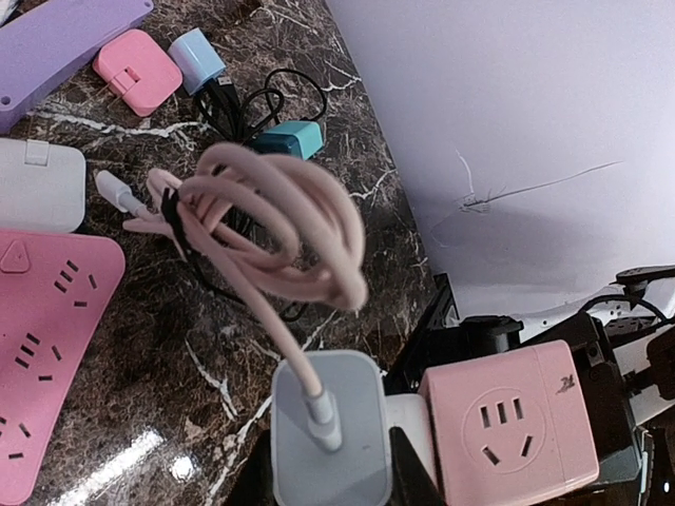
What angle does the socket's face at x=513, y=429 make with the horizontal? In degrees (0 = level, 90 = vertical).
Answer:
63 degrees.
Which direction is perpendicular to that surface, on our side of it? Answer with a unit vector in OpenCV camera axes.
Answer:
[-0.14, -0.55, -0.82]
